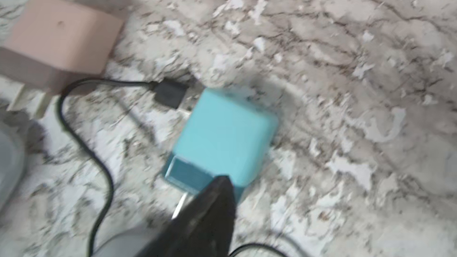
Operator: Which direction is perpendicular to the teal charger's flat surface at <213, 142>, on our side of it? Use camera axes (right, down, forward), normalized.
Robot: [-0.29, 0.06, -0.96]
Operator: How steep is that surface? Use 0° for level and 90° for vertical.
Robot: 3 degrees
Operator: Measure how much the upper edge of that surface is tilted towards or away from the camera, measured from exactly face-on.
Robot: towards by 6 degrees
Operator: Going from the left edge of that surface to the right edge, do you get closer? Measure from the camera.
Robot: yes
